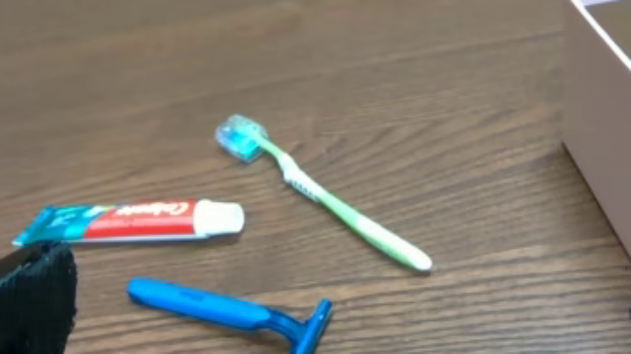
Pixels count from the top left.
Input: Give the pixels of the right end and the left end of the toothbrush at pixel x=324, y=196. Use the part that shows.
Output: x=427, y=274 and x=224, y=120
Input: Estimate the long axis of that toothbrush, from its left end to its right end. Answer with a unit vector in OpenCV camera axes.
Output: x=0.59, y=0.43, z=-0.69
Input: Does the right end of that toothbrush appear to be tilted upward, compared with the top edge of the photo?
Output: no
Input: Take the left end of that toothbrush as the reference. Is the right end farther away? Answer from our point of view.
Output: no
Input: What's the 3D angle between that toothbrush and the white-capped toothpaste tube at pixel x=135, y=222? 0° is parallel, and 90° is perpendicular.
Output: 41 deg
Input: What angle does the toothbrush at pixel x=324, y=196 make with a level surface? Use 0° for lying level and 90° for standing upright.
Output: 0 deg
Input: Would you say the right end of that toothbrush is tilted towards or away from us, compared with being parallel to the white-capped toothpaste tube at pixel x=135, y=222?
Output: towards us
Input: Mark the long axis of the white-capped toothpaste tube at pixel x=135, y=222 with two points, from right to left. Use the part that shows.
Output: x=243, y=218 and x=14, y=227
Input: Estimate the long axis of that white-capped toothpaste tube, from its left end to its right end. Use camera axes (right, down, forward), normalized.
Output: x=0.94, y=-0.05, z=-0.33
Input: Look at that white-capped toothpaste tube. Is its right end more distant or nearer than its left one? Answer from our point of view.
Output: nearer
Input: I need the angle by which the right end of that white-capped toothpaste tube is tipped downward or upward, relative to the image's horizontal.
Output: 2 deg upward
